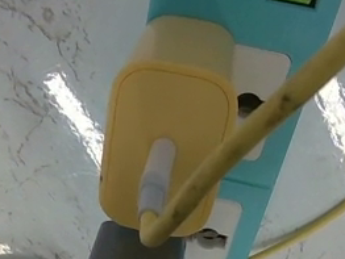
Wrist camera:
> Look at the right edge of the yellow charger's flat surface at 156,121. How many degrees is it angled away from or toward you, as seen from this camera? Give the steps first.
Normal (right, down, forward): (-0.04, 0.33, -0.94)
Result: toward me by 4°
